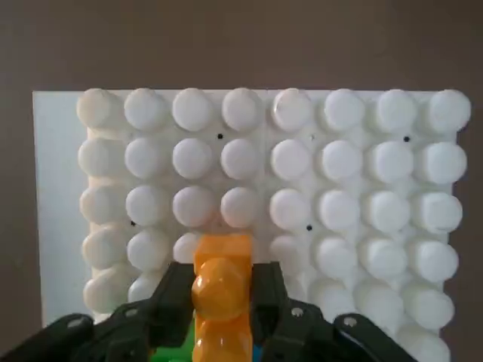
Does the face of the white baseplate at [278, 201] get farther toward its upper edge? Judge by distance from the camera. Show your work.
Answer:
Normal (right, down, forward): [-0.07, 0.09, -0.99]
Result: No.
